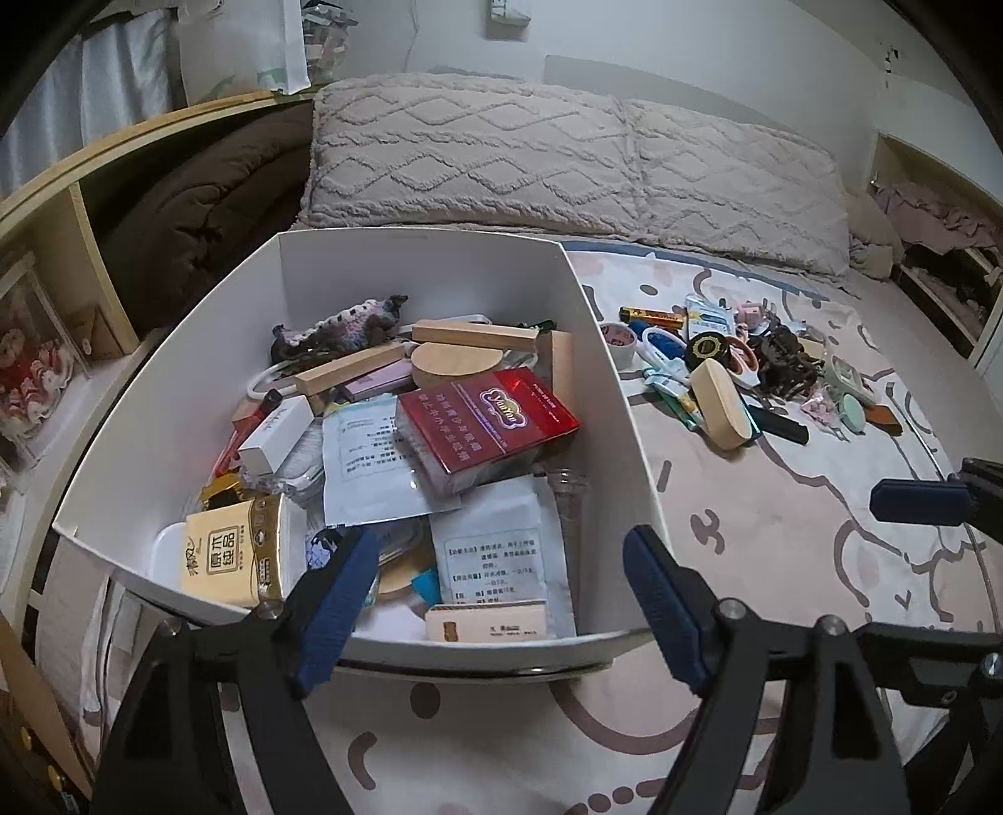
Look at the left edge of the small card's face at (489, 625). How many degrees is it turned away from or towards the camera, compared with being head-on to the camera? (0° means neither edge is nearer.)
10° away

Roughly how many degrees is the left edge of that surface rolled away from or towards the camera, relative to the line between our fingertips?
9° away

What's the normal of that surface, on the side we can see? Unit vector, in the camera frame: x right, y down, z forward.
[-0.14, -0.49, -0.86]

